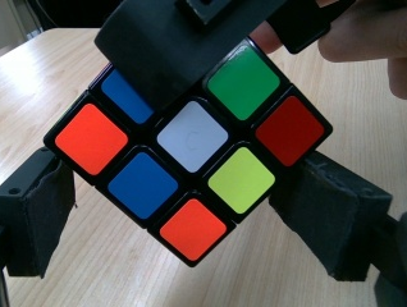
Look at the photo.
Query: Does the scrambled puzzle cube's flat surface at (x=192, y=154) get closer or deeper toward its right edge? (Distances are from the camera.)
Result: Deeper.
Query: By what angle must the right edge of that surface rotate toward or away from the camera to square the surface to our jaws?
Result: 0 deg.
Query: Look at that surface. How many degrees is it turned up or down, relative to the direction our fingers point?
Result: Up by 4 deg.
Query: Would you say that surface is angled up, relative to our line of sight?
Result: No.
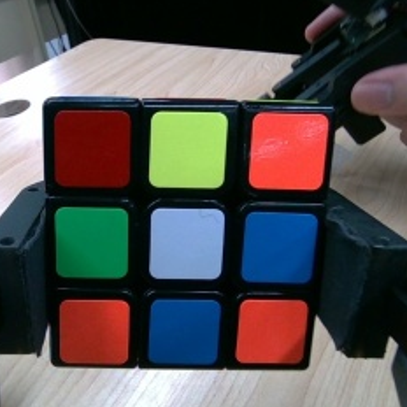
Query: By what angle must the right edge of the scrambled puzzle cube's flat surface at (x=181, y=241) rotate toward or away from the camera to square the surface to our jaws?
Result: Turn it away from the camera by 1 deg.
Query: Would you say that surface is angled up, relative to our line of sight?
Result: No.
